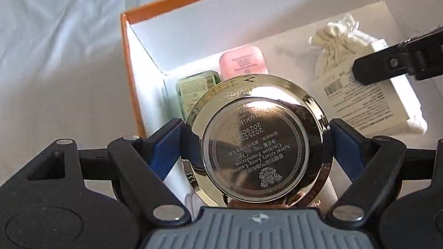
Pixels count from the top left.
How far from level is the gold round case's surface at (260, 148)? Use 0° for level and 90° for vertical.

20°

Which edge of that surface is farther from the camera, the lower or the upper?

the lower edge

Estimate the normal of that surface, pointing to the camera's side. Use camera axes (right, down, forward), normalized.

[-0.09, 0.09, -0.99]

